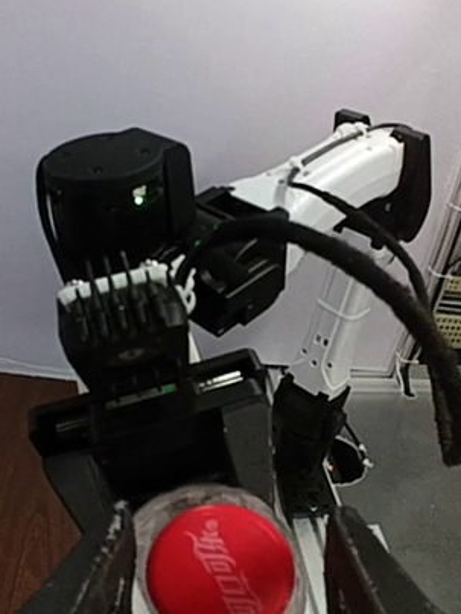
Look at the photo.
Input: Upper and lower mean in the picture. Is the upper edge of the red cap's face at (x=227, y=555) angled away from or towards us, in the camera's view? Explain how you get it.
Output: Normal (right, down, forward): (0.00, -0.66, -0.75)
Result: Away from us.
